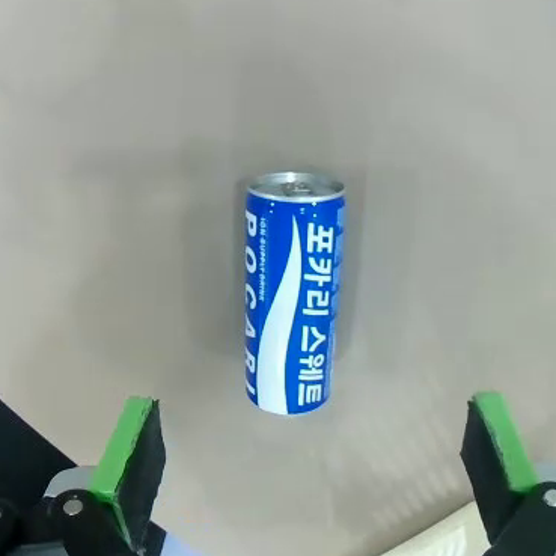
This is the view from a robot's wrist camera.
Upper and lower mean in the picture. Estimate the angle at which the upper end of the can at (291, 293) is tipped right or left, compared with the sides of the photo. 4 degrees right
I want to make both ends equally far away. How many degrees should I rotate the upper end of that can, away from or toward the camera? Turn it 24 degrees away from the camera
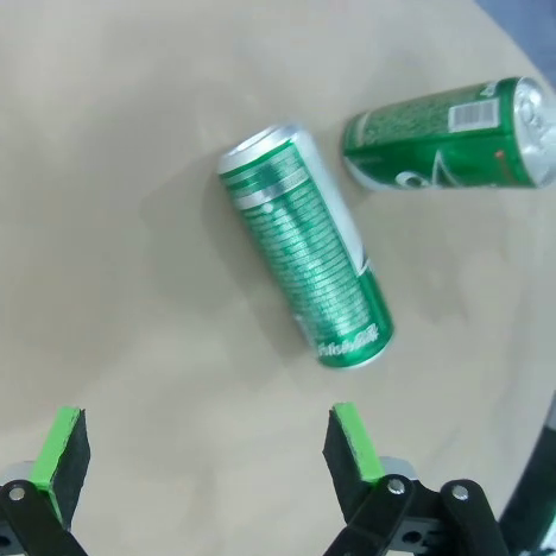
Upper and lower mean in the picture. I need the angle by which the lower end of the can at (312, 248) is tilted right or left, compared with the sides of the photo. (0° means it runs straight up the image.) 26 degrees right
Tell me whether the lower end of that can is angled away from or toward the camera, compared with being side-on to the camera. Away from the camera
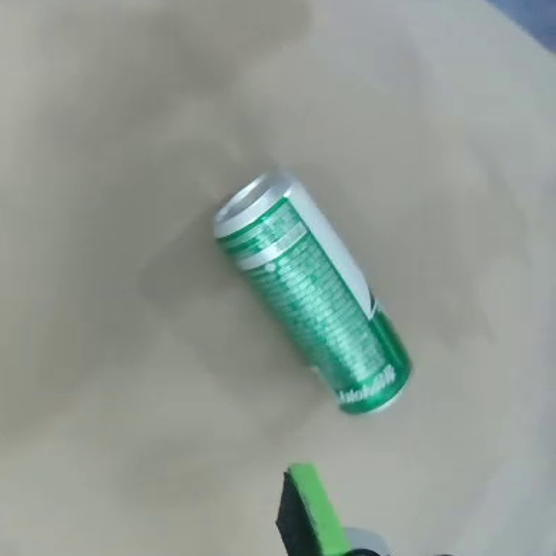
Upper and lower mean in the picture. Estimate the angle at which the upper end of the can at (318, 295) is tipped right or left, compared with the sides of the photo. 34 degrees left
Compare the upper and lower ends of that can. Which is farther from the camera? The lower end
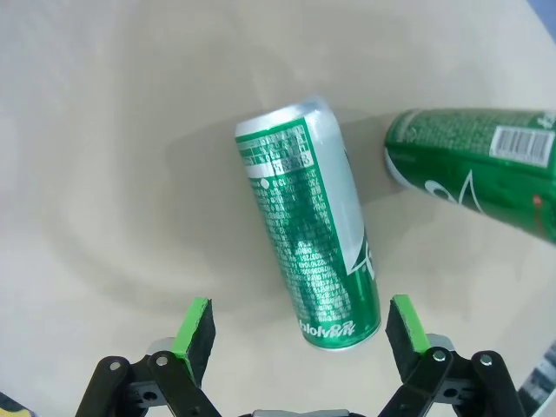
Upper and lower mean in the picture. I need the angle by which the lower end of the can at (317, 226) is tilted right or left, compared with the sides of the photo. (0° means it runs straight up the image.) 16 degrees right
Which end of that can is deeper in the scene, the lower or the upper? The lower end
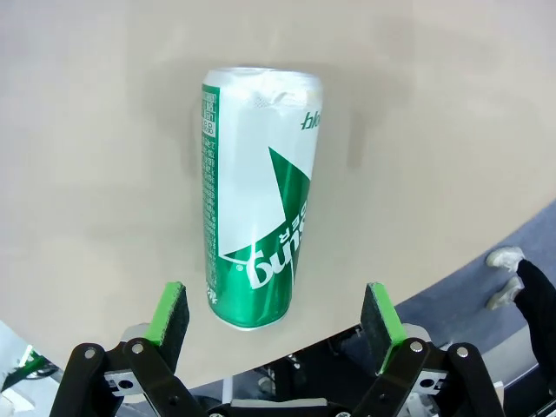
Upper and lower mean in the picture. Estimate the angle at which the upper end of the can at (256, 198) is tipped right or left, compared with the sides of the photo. 3 degrees right
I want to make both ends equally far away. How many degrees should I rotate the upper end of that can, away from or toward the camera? Turn it 32 degrees away from the camera
